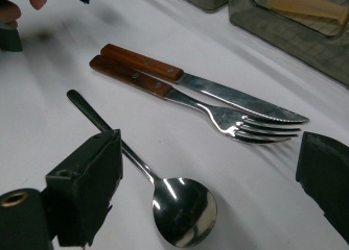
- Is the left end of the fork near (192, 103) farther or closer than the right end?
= Farther.
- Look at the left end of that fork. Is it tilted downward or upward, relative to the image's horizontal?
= Up.
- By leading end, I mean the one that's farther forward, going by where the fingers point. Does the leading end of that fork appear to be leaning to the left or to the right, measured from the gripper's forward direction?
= Left.
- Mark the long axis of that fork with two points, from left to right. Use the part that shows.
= (91, 58) and (290, 148)
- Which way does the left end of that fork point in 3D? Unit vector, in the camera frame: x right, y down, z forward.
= (-0.81, -0.41, 0.42)
